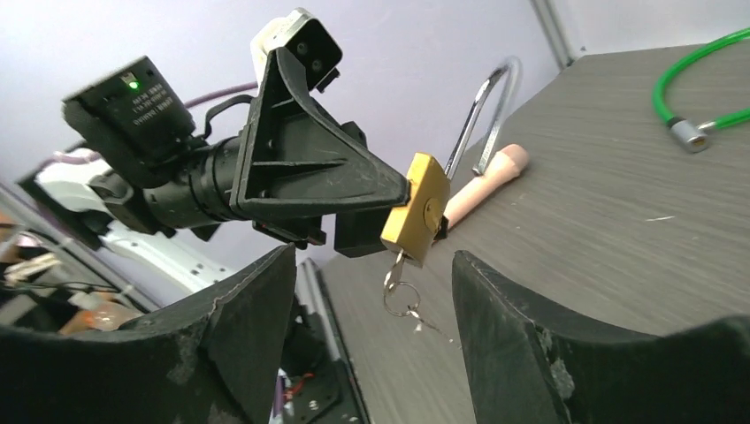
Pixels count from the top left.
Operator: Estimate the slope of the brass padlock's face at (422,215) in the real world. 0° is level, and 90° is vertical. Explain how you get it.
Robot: Normal (right, down, forward): [0.74, 0.16, -0.65]
Up: [-0.57, -0.72, -0.40]
Result: 74 degrees
